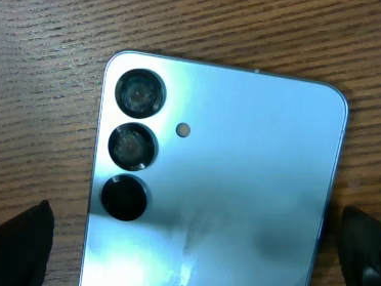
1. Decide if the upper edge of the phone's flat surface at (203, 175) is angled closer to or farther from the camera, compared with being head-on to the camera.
Closer
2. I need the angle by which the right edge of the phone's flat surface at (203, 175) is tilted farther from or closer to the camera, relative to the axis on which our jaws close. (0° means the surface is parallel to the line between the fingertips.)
8° closer
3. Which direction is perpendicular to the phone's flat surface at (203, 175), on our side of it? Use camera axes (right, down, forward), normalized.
(-0.16, 0.20, -0.97)
